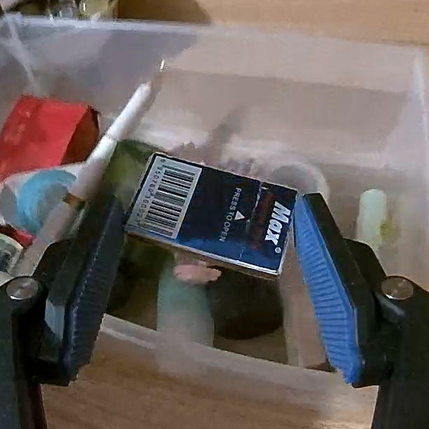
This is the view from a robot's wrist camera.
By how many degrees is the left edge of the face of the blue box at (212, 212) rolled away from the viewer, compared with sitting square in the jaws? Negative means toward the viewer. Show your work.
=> Normal (right, down, forward): [-0.01, -0.38, -0.93]
Line between the fingertips: [1.00, 0.00, 0.03]
Result: 2
